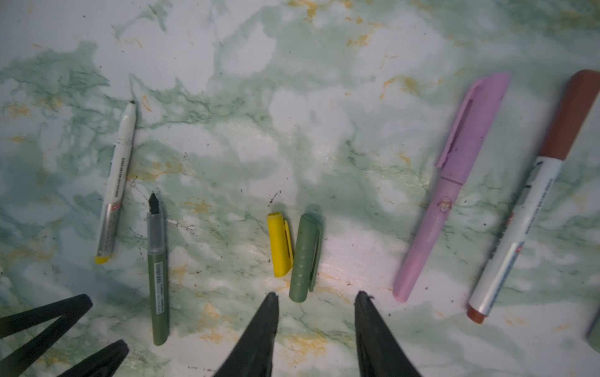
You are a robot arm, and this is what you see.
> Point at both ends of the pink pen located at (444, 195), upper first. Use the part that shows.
(496, 71) and (398, 301)
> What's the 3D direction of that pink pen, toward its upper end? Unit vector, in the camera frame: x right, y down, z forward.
[0.28, -0.93, -0.24]
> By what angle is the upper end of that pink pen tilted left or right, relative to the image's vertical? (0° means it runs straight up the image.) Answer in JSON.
{"direction": "right", "degrees": 23}
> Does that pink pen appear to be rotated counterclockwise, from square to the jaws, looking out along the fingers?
nope
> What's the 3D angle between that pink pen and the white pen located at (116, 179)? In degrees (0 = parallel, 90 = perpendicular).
4 degrees
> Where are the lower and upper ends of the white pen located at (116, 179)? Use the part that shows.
(100, 264) and (132, 100)
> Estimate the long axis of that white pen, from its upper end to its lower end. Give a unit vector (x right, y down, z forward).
[-0.35, 0.91, 0.23]
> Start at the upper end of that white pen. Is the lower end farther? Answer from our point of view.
yep
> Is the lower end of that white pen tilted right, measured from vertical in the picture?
nope
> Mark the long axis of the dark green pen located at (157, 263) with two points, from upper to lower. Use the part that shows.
(153, 192) and (161, 344)
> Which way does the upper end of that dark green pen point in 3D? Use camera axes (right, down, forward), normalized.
[0.07, -0.98, -0.20]
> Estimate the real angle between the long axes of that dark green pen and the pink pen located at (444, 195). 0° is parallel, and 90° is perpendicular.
13 degrees
